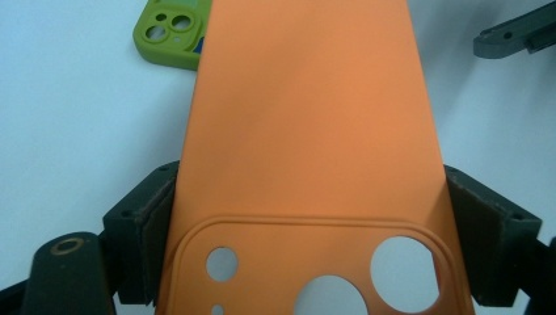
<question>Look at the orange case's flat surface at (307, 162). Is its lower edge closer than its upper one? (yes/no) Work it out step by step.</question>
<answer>Normal (right, down, forward): (-0.01, -0.36, -0.93)
Result: yes</answer>
